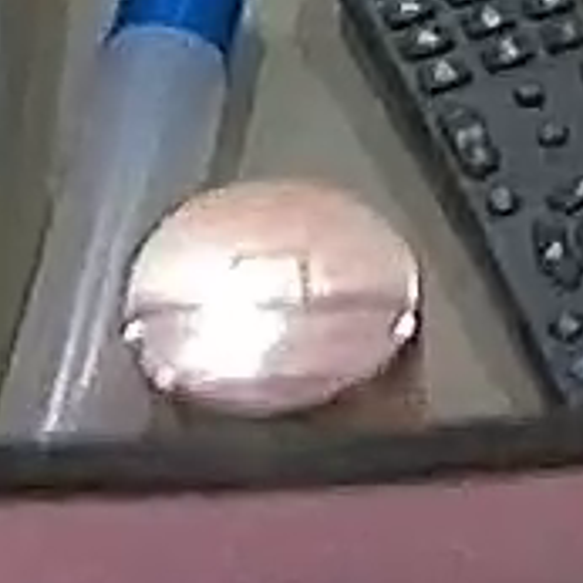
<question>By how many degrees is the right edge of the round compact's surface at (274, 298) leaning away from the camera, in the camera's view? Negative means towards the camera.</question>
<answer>-4</answer>
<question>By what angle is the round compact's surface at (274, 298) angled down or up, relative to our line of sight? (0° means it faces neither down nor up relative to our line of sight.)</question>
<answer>34° up</answer>
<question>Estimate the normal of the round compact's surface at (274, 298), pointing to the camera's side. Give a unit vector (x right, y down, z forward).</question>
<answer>[-0.06, -0.57, -0.82]</answer>
